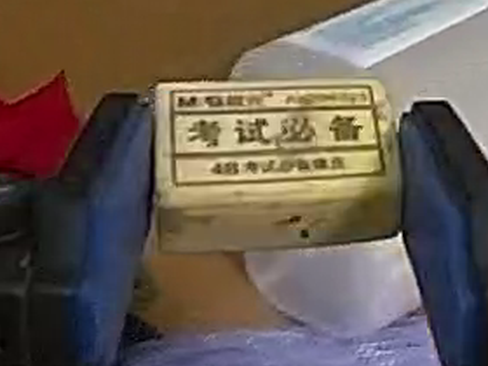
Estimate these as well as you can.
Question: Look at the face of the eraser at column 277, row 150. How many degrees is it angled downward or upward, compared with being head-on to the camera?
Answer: 36° up

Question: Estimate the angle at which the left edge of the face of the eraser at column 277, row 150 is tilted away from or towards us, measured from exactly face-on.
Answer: 5° towards

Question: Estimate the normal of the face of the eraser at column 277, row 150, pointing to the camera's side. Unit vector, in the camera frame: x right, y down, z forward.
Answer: [0.05, -0.56, -0.82]

